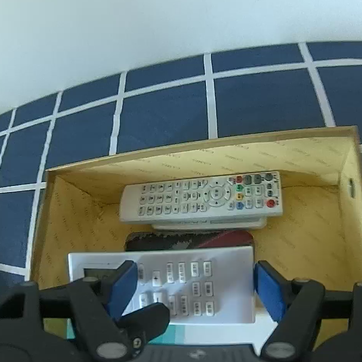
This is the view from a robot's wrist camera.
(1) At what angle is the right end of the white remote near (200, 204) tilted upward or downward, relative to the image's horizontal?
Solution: 4 degrees up
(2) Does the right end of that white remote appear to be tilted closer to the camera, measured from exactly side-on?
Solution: Yes
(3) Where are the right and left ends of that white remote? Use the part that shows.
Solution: (282, 198) and (119, 209)
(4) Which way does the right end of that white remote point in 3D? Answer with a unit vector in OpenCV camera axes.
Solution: x=0.96, y=-0.09, z=-0.28
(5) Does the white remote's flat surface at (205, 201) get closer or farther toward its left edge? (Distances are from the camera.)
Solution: Farther
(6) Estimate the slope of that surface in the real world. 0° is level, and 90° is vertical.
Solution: 3 degrees
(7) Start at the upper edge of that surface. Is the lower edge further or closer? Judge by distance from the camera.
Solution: Closer
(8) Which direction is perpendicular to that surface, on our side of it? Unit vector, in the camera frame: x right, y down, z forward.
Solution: x=-0.30, y=-0.43, z=-0.85
